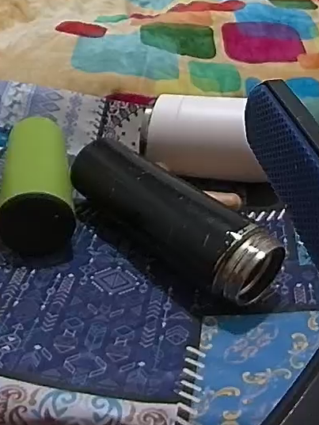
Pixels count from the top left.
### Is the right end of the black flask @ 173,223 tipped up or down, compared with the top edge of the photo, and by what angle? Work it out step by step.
Ends: right 269,289; left 80,152
Result: 36 degrees down

